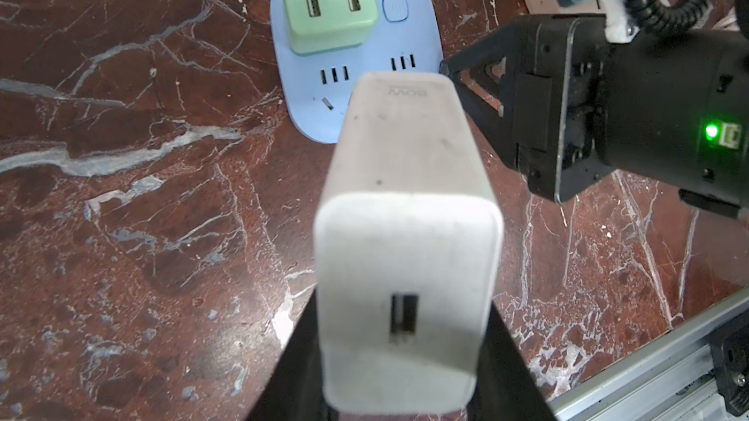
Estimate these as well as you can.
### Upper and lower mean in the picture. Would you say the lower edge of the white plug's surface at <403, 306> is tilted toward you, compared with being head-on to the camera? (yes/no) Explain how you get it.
Normal (right, down, forward): [-0.07, 0.61, -0.79]
Result: no

